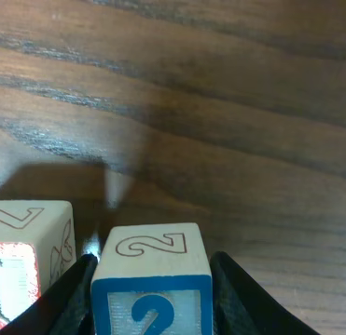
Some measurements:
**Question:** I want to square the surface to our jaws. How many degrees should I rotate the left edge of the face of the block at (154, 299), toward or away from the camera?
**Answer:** 0 degrees.

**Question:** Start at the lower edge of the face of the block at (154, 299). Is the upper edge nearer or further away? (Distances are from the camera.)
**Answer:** Nearer.

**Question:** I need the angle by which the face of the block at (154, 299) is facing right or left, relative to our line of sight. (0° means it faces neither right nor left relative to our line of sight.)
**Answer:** Right by 1 degree.

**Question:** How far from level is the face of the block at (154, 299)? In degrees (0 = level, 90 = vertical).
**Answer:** 5 degrees.

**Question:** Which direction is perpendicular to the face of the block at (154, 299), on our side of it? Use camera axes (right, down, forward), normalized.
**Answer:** [0.07, 0.14, -0.99]

